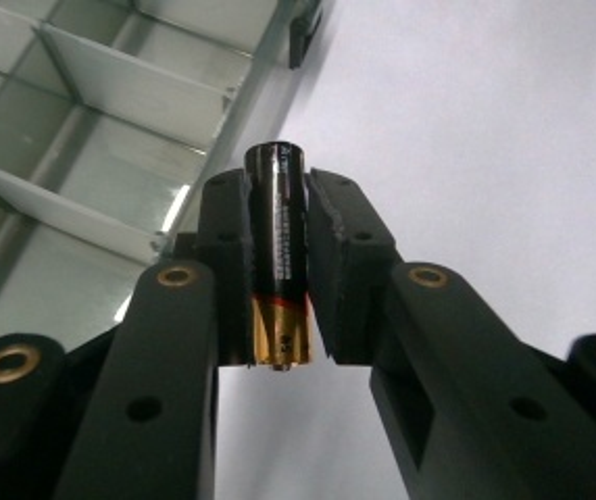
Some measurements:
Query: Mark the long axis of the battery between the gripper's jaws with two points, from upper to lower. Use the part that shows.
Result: 277,142 and 282,369
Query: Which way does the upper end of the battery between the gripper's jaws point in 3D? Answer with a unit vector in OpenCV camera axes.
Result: [-0.03, -0.98, 0.20]
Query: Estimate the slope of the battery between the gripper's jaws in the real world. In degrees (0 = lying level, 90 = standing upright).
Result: 5°
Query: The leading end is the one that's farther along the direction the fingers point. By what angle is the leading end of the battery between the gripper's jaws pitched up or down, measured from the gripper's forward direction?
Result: 61° up
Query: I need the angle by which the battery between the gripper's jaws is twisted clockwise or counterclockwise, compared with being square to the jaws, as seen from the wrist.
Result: 1° counterclockwise
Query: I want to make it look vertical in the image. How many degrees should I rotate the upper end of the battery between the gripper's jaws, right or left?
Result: turn it 1° right
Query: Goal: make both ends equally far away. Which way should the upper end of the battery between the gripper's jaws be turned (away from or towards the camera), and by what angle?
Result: turn it 11° towards the camera
